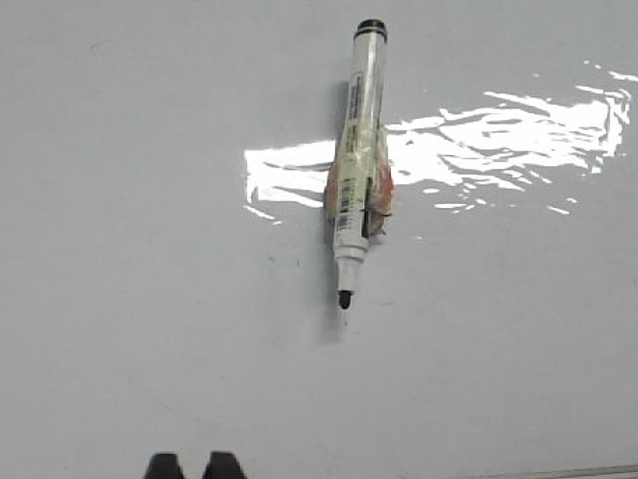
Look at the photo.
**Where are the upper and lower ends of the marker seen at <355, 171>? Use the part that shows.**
<370, 20> and <341, 309>

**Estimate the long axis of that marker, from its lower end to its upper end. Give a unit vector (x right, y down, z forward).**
(0.09, -0.93, 0.36)

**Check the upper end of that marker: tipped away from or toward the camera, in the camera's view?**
away

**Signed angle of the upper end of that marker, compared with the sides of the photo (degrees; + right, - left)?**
6

